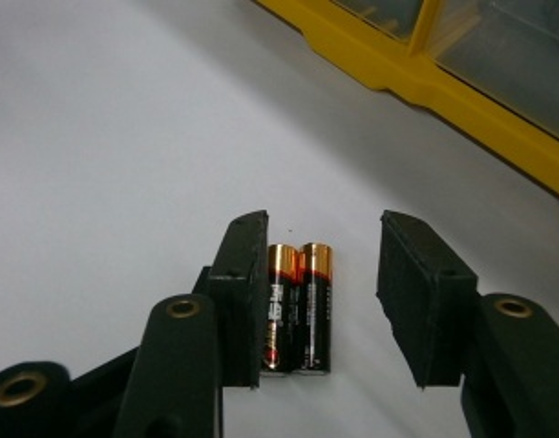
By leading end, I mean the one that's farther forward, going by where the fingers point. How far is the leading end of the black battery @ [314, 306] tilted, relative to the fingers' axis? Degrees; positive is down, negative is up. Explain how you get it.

Ends: upper [317, 243]; lower [310, 373]
Axis, lower to upper (right, down, forward): (0.10, -0.86, 0.49)
Fingers: (0.02, -0.31, 0.95)
Result: -42

